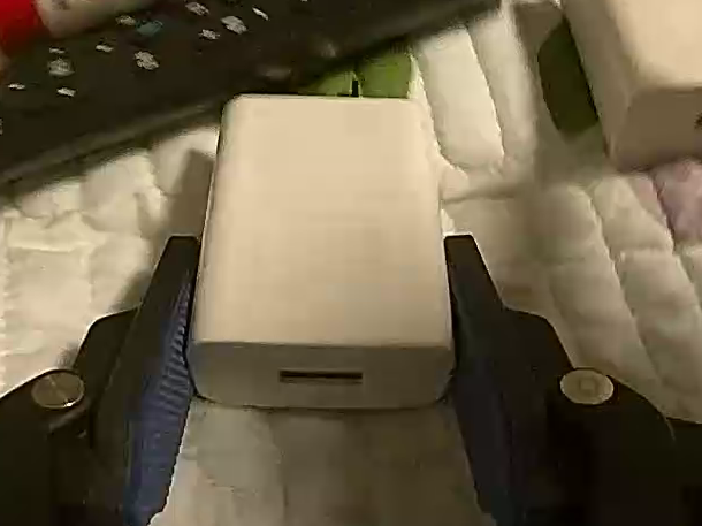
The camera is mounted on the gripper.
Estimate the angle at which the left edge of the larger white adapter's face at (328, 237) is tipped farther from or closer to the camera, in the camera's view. 2° closer
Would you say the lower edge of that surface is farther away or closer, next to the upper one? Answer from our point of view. closer
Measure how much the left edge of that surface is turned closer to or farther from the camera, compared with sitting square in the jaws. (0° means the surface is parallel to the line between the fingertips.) 0°
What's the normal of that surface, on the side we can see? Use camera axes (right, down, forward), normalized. x=0.05, y=-0.57, z=-0.82
